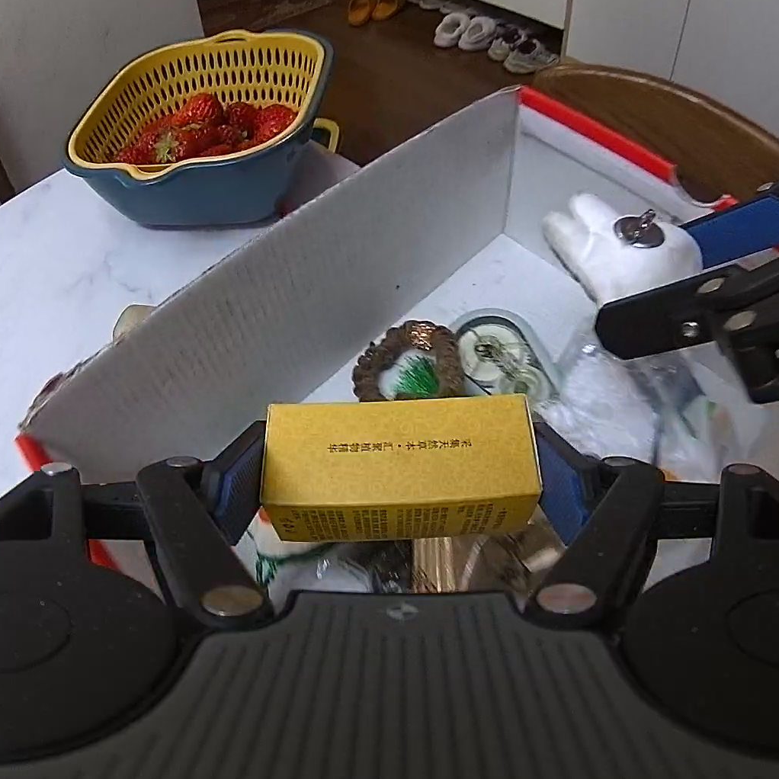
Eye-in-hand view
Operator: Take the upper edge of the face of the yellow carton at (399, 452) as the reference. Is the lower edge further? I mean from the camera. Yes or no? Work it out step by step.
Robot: Normal (right, down, forward): x=-0.03, y=-0.57, z=-0.82
Result: no
